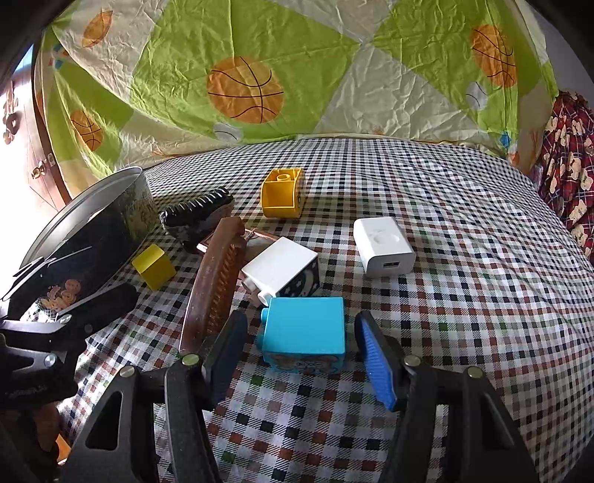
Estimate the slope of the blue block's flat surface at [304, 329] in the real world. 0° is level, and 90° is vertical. 3 degrees
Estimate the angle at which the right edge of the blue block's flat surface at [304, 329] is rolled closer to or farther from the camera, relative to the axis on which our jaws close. 5 degrees closer to the camera
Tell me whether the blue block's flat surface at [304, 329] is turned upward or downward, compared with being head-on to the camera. upward
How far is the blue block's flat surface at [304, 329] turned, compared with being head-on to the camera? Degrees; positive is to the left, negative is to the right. 4
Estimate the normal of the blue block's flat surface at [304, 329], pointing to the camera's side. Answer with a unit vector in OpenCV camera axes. (-0.08, -0.73, -0.68)
